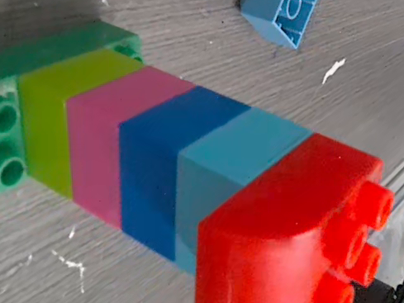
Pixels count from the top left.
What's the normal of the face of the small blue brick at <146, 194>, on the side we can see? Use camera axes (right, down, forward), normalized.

x=-0.62, y=0.37, z=-0.70

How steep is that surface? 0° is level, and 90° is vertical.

90 deg.

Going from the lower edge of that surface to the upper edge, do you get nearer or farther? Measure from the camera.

Nearer.

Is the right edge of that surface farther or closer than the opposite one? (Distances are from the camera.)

Closer.

